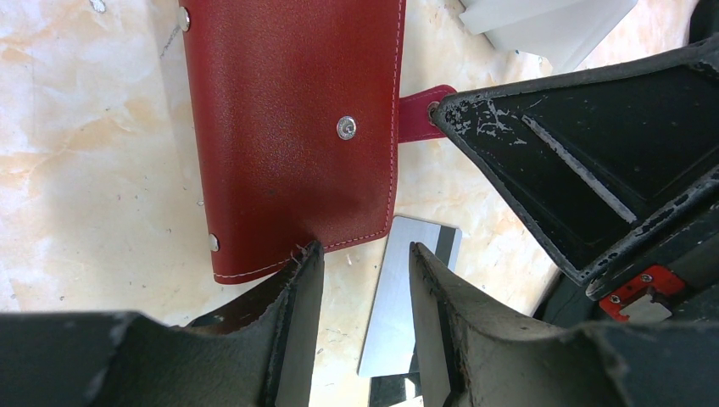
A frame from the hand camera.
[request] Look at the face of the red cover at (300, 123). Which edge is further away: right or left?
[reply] the right edge
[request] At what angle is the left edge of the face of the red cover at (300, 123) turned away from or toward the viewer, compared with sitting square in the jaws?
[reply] 33 deg toward the viewer
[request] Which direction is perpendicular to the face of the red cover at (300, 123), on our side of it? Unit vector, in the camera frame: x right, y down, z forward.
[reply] [0.53, 0.27, -0.81]
